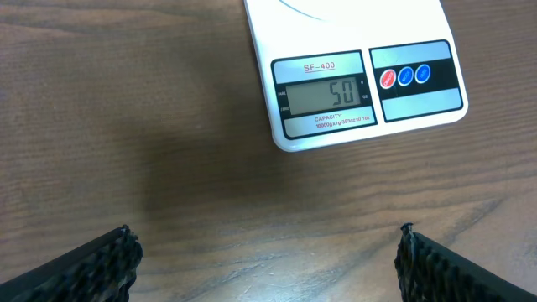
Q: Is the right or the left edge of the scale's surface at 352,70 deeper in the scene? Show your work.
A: Normal (right, down, forward): x=0.14, y=-0.11, z=-0.98
Result: right
